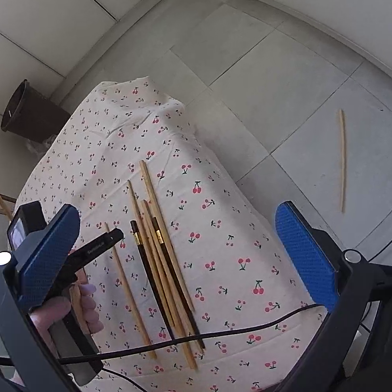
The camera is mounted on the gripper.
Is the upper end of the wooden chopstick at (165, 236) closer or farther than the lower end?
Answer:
Farther.
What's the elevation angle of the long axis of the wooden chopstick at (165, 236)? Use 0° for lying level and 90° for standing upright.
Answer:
1°.
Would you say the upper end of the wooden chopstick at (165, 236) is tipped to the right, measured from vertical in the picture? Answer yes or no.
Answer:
No.
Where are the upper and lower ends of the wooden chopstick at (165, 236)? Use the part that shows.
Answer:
(141, 160) and (193, 311)
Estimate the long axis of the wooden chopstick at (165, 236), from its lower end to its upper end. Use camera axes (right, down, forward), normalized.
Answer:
x=-0.36, y=-0.86, z=0.37
